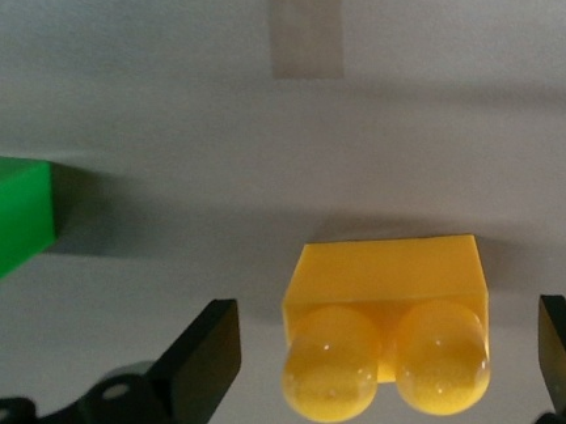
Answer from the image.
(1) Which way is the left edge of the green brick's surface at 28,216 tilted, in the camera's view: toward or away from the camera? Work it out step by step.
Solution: Normal (right, down, forward): (0.97, 0.07, -0.22)
Result: Toward
